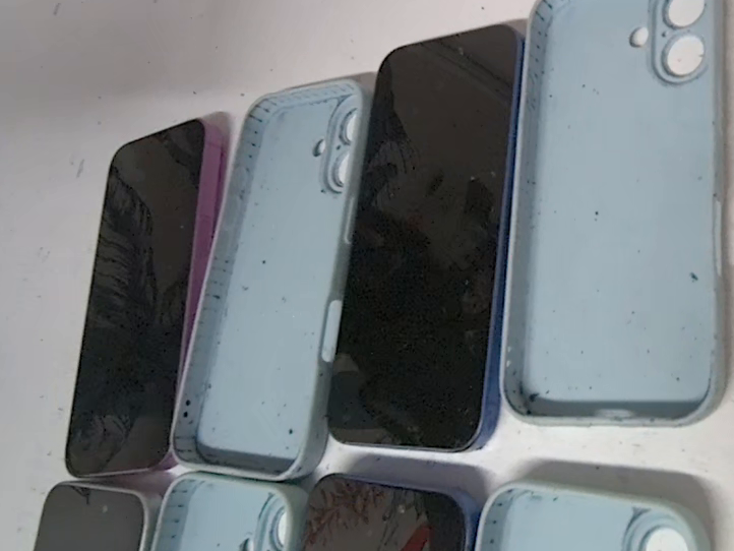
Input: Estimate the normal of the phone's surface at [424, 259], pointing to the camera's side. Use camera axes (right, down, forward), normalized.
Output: (-0.70, -0.22, -0.68)
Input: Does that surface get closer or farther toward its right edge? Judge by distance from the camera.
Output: Closer
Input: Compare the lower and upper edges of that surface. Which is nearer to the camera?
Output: The lower edge
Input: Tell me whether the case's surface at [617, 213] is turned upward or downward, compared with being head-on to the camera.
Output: Upward
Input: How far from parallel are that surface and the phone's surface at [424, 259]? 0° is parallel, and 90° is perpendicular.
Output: 1 deg
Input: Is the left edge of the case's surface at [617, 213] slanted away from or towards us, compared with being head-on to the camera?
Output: Away from us
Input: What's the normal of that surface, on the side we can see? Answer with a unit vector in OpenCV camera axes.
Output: (-0.70, -0.24, -0.67)
